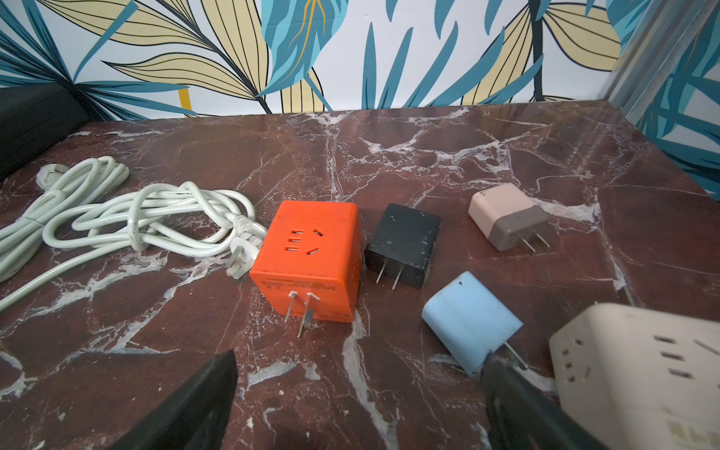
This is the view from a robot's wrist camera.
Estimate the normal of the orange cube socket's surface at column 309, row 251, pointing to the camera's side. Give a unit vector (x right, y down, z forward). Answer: x=-0.09, y=-0.65, z=-0.75
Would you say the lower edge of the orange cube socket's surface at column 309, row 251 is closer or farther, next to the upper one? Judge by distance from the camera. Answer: closer
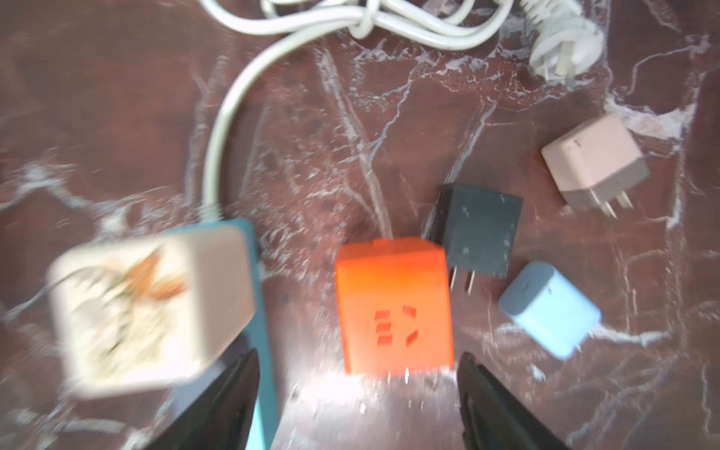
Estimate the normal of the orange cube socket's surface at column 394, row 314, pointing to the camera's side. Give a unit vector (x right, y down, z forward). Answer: x=0.01, y=0.07, z=-1.00
